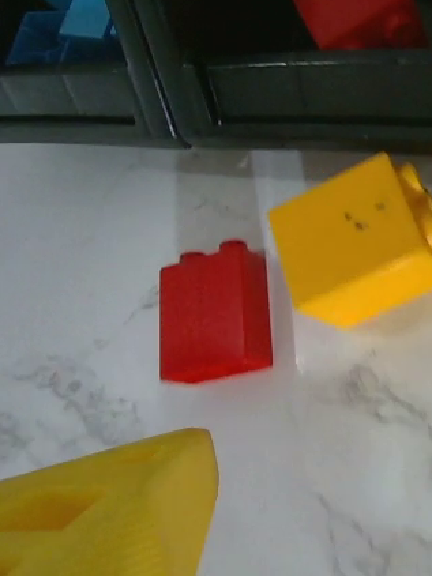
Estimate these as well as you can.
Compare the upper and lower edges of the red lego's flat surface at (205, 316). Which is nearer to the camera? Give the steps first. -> Normal (right, down, forward): x=-0.59, y=-0.23, z=-0.77
Result: The lower edge.
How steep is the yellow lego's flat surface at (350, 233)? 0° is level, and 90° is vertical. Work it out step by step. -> Normal (right, down, forward): x=-0.58, y=-0.23, z=-0.78
Up: x=-0.58, y=-0.24, z=-0.78
Result: 1°.
